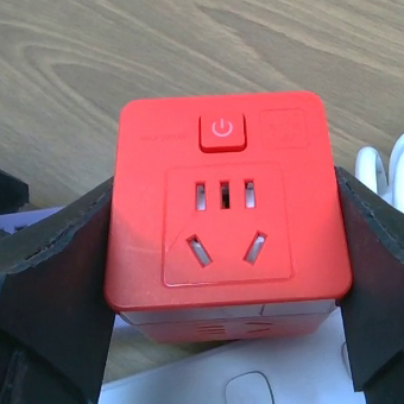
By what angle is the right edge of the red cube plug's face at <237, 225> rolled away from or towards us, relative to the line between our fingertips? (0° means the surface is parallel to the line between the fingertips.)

0°

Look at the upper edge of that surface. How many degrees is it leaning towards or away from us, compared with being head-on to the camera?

12° away

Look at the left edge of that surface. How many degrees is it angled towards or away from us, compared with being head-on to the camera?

1° away

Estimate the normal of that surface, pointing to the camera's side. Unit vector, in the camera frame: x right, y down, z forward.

(-0.09, -0.25, -0.96)

